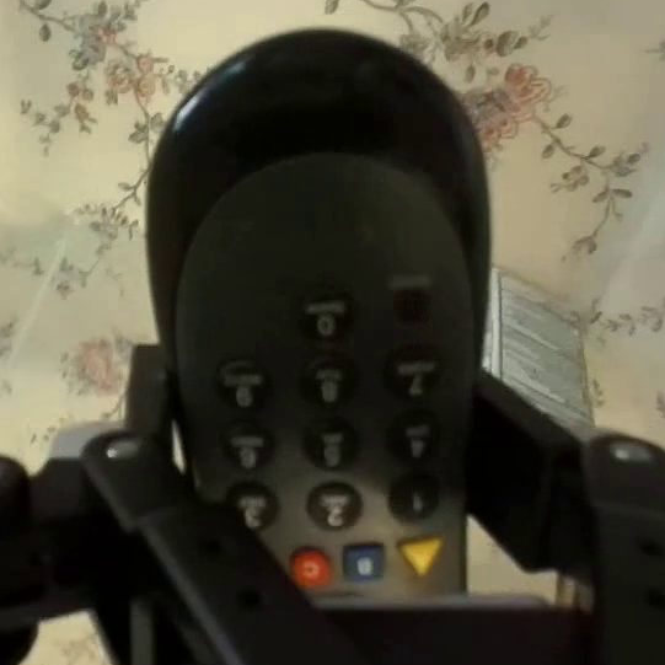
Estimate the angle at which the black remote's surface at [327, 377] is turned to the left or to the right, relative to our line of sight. right by 6°
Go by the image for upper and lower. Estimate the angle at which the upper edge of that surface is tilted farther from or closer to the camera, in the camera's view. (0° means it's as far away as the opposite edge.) closer by 20°
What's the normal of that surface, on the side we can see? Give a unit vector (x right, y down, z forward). [0.11, 0.30, -0.95]
